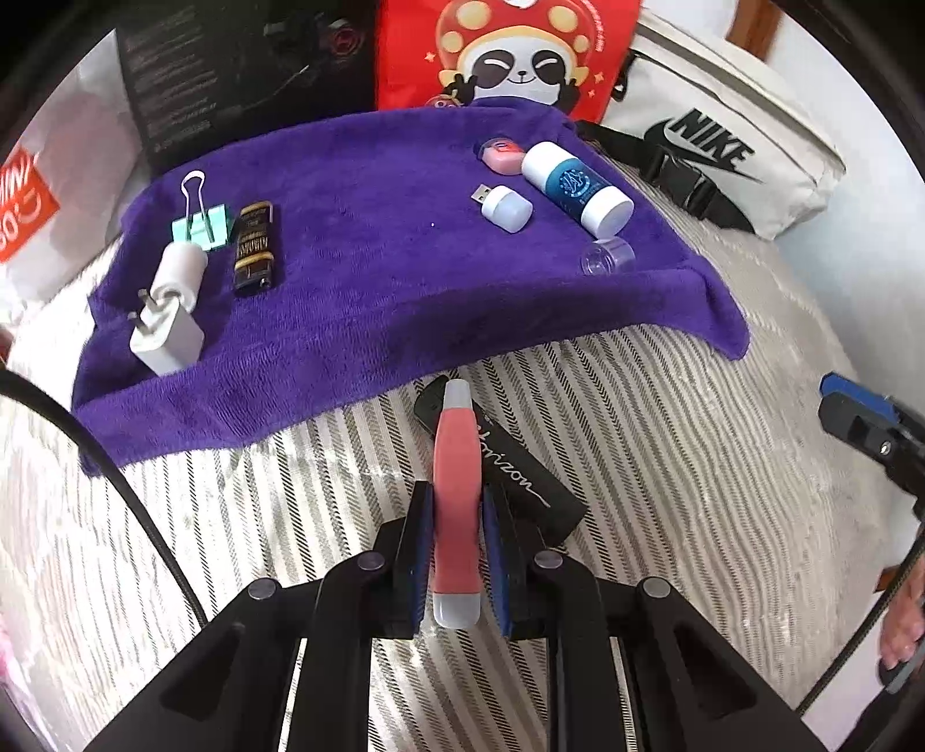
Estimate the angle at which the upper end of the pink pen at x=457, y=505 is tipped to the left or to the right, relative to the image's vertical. right by 1°
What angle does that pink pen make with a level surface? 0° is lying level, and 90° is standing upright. 8°
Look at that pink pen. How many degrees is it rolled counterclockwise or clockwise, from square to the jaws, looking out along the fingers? CW by 1°
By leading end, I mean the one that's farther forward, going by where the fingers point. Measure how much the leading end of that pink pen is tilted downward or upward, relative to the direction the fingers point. up by 60°
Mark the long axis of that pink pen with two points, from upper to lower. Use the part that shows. x=460, y=379 and x=454, y=629
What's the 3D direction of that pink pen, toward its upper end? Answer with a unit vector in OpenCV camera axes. [0.02, -0.95, 0.31]
